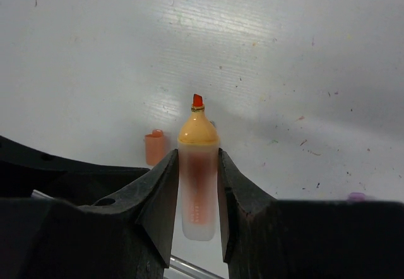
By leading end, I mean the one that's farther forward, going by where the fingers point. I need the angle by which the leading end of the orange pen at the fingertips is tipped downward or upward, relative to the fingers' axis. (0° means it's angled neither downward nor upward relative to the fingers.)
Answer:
Upward by 63 degrees
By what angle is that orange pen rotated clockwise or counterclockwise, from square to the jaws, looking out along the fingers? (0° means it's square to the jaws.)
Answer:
Counterclockwise by 1 degree
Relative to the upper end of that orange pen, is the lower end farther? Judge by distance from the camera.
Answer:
Yep
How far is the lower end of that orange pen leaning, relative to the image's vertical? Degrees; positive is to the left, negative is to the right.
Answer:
-2
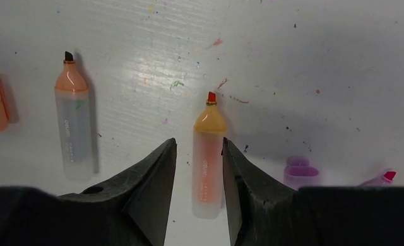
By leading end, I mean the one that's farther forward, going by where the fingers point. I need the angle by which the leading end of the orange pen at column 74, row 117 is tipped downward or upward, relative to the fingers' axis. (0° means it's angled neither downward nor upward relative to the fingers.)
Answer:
Upward by 61 degrees
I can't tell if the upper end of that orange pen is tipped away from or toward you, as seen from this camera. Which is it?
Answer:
Toward me
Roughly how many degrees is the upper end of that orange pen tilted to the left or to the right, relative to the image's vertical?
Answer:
To the left by 5 degrees
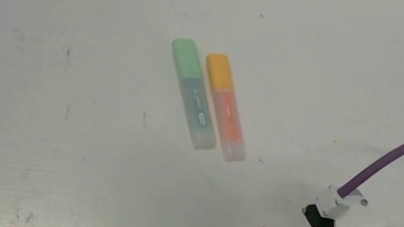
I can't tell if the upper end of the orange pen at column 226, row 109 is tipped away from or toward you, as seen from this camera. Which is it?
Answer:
Away from me
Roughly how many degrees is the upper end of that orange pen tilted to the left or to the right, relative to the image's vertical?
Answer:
To the left by 11 degrees
